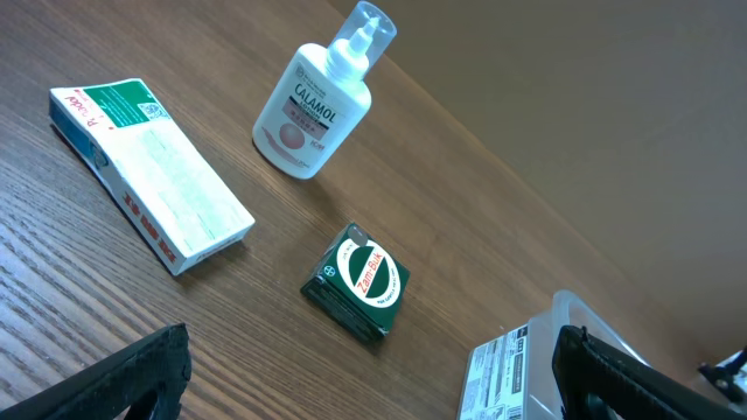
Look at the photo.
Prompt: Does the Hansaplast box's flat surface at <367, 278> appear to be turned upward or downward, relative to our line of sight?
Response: up

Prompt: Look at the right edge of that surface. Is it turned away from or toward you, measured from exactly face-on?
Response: away

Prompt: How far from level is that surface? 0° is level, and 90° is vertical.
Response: 0 degrees

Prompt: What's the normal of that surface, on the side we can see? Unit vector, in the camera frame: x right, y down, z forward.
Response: [0.58, -0.55, -0.61]

